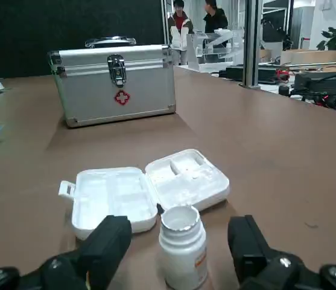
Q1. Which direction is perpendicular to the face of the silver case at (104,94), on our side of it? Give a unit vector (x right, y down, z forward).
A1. x=0.24, y=0.37, z=-0.89

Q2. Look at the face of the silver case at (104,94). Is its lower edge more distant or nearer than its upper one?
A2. more distant

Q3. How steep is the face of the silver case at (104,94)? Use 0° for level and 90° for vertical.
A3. 90 deg

